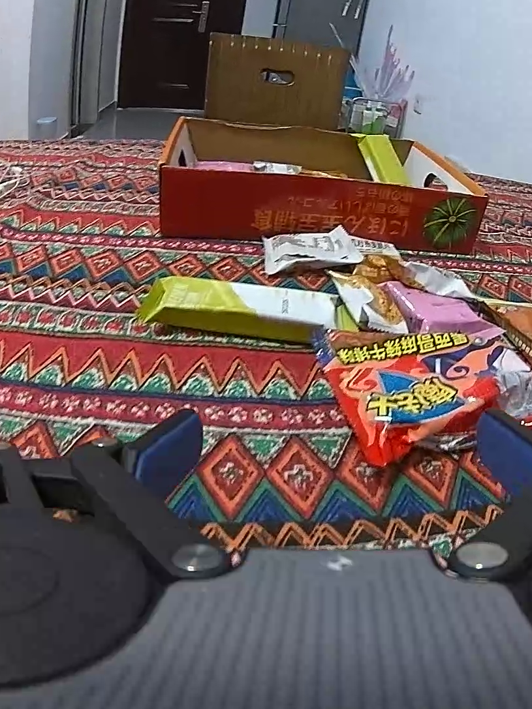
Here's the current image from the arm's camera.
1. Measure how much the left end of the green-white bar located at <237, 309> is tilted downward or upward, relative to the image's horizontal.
9 degrees upward
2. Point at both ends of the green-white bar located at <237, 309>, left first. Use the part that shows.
<138, 294> and <336, 324>
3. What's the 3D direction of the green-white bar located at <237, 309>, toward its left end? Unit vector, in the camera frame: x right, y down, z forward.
x=-0.99, y=-0.14, z=0.02
